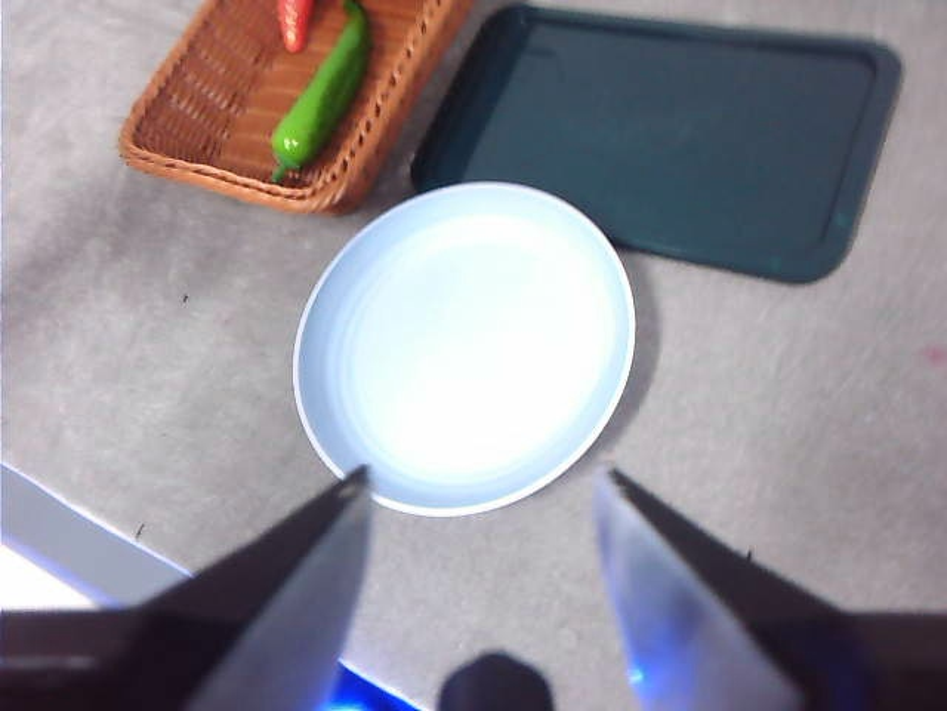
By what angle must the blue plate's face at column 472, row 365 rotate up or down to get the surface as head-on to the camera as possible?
turn it 21 degrees down
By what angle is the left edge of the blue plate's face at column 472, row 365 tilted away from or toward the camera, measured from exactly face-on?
18 degrees away
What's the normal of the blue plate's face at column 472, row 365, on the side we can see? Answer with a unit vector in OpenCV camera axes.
[-0.28, -0.35, -0.89]
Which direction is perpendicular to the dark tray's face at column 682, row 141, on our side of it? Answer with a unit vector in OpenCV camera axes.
[-0.29, -0.36, -0.89]
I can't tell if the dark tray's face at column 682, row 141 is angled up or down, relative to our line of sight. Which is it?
up
